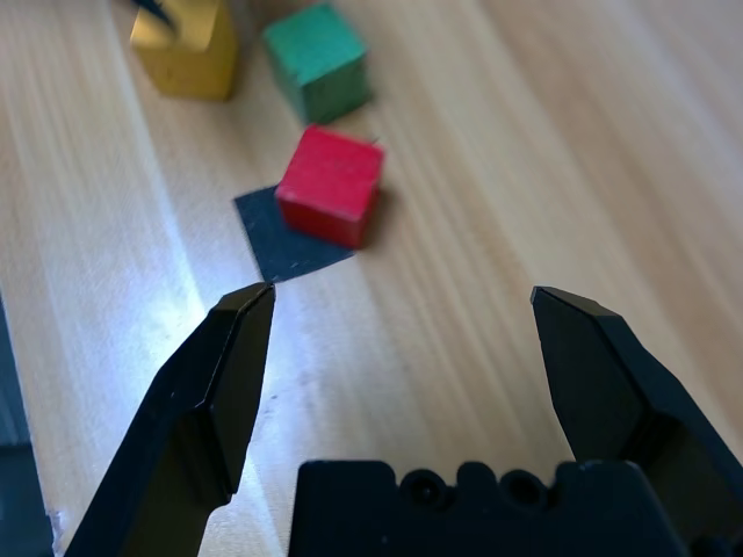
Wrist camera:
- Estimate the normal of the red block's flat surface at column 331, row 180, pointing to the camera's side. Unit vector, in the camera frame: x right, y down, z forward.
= (0.04, -0.28, -0.96)
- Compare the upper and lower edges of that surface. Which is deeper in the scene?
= the upper edge
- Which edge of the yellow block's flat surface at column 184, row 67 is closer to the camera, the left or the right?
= the right edge
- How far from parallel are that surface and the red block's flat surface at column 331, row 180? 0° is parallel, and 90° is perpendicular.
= 84°
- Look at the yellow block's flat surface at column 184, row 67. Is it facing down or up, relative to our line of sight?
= down
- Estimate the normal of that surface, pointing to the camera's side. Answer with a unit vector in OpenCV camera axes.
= (-0.07, 0.92, -0.37)
